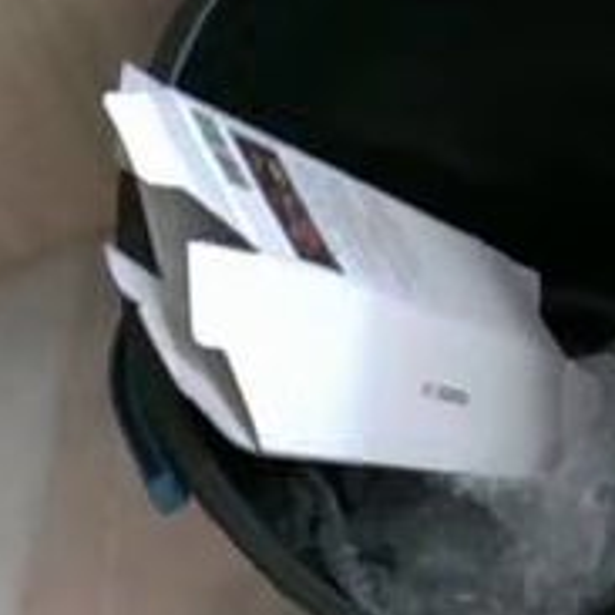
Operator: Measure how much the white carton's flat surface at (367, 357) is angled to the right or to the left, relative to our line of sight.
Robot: 57 degrees right
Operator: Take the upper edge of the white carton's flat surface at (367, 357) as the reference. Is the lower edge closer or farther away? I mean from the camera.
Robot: farther away
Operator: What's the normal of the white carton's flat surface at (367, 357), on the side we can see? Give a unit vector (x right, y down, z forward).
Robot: (0.81, 0.09, -0.58)
